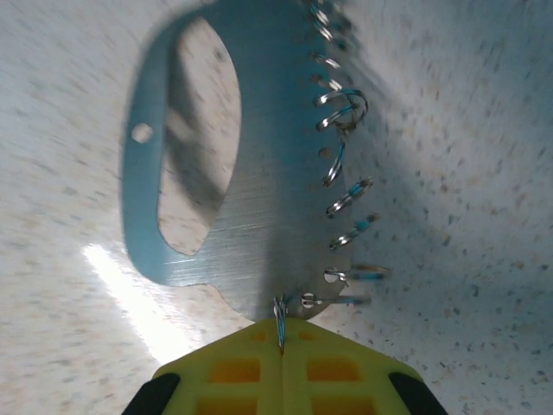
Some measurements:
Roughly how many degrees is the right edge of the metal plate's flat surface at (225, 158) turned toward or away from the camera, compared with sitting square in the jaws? 9 degrees toward
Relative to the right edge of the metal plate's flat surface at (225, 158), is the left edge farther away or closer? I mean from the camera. farther away
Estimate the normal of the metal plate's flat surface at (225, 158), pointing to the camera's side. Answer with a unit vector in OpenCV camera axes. x=-0.17, y=-0.06, z=-0.98
